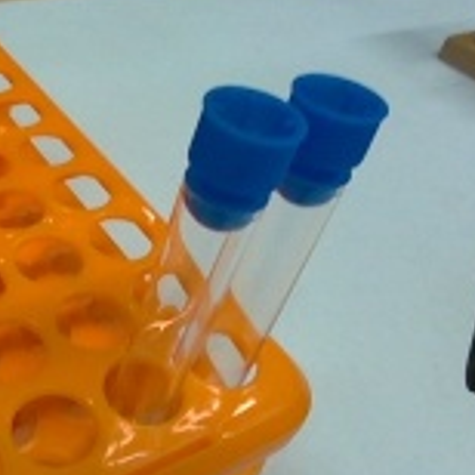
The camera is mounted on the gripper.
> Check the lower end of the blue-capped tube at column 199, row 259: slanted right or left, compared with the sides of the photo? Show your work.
Ends: lower column 139, row 423; upper column 260, row 92
Result: Left.
